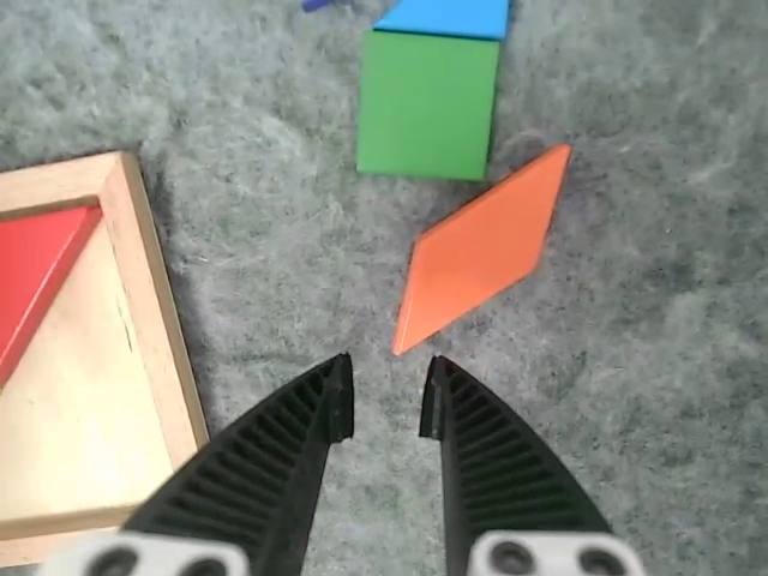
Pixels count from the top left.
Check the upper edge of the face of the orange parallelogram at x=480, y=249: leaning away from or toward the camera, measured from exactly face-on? Toward the camera
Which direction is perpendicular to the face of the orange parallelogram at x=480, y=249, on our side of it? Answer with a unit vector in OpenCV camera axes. (0.02, 0.28, -0.96)
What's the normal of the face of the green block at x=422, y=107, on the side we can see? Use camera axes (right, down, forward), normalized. (-0.03, 0.23, -0.97)
